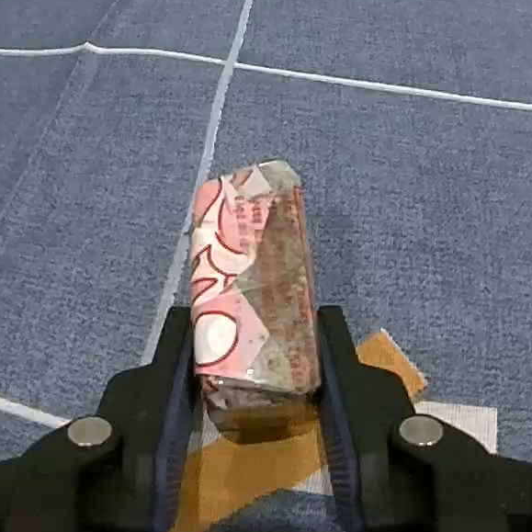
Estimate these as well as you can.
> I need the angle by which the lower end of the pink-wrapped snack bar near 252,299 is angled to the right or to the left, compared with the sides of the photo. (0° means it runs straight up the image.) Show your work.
Ends: lower 260,437; upper 245,161
Result: 3 deg right
